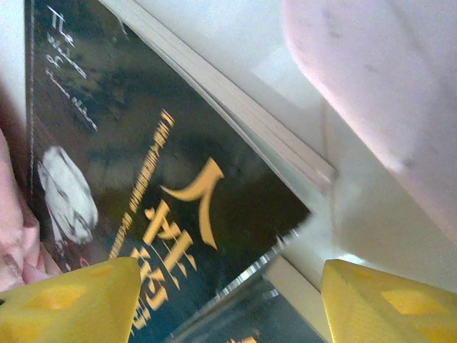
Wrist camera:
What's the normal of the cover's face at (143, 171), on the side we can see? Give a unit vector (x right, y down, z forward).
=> [-0.57, 0.33, -0.75]
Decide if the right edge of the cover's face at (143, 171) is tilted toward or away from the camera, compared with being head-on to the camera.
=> toward
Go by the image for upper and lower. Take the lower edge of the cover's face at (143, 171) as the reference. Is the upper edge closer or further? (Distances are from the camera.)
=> closer
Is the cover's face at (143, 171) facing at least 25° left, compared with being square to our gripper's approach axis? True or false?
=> true
